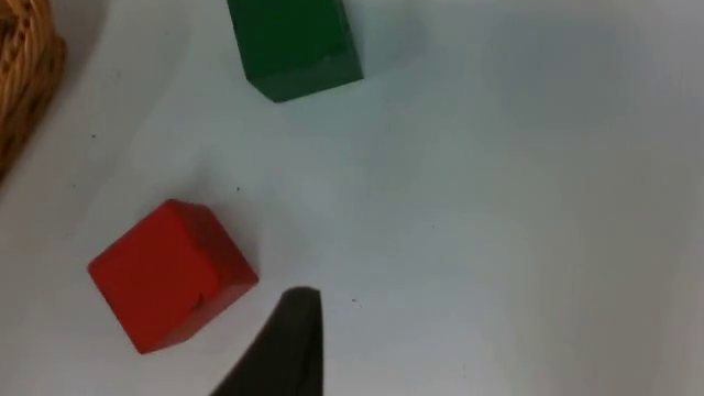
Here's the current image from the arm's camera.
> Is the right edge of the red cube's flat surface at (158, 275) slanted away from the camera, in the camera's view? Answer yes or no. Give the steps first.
Normal (right, down, forward): [-0.17, -0.08, -0.98]
Result: No
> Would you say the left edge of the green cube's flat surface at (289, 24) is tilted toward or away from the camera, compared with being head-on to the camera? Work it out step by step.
Normal (right, down, forward): [-0.16, -0.07, -0.98]
Result: Away
